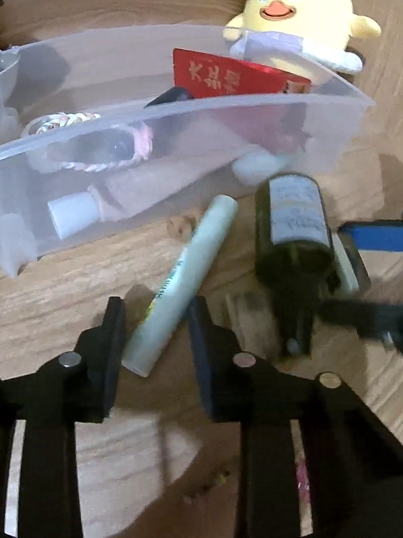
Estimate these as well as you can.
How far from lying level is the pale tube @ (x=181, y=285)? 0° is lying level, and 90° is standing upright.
0 deg
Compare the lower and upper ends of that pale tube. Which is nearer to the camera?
Lower
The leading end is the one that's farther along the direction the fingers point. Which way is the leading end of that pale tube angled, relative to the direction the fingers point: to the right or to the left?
Right
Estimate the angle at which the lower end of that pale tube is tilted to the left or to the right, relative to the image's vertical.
30 deg left
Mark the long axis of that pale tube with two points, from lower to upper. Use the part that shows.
(x=130, y=371) and (x=229, y=197)
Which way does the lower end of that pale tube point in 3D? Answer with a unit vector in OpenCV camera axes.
x=-0.40, y=0.75, z=-0.52
